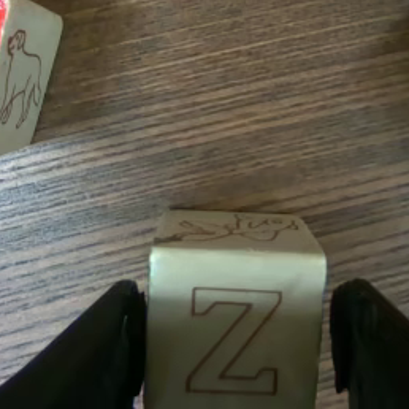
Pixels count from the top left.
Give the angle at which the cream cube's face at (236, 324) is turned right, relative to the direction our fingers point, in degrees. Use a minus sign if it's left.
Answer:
4
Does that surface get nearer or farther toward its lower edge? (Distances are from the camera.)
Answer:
Farther
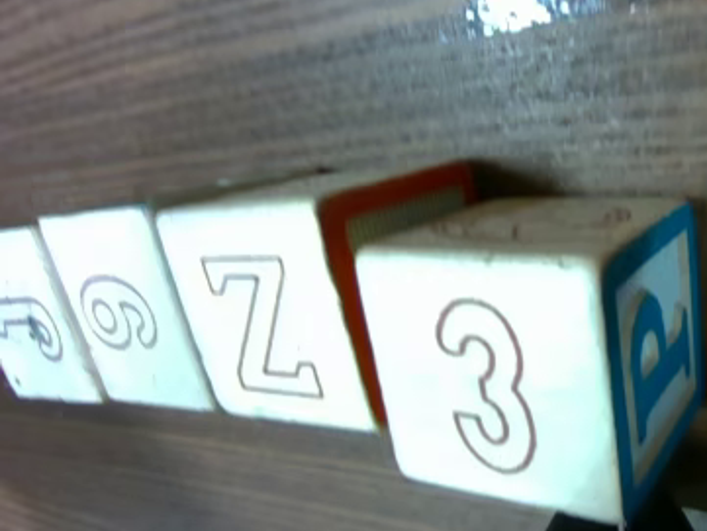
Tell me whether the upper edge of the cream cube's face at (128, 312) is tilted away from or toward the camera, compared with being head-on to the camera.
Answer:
Toward the camera
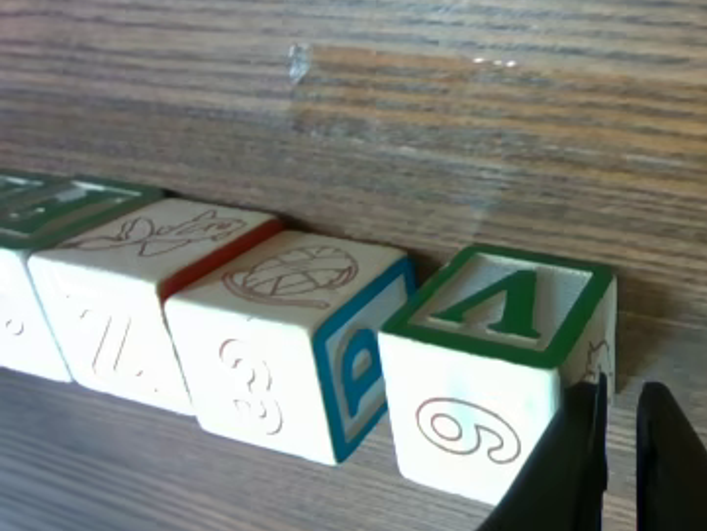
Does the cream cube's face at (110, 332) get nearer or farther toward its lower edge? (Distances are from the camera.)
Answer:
Farther
